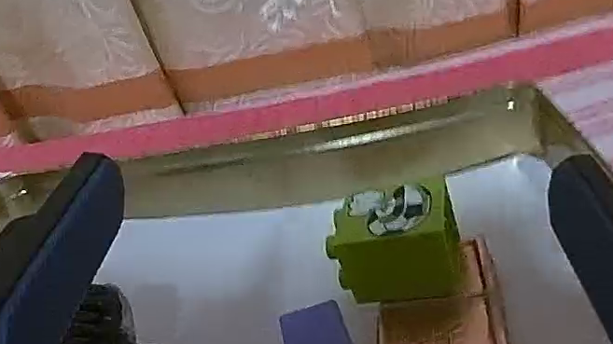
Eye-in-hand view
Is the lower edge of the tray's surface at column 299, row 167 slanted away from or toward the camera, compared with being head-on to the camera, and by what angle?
25° away.

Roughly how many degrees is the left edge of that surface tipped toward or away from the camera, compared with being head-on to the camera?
4° away.

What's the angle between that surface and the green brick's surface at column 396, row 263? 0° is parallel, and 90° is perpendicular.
10°.

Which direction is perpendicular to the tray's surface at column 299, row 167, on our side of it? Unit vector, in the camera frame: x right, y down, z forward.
x=-0.05, y=0.43, z=-0.90

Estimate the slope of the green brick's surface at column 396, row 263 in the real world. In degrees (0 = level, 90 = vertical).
83°.

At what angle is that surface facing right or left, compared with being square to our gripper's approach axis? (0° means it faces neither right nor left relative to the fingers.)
9° left.

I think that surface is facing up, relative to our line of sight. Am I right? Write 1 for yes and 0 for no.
0

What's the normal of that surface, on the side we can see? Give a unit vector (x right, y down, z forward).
x=-0.20, y=0.50, z=-0.84

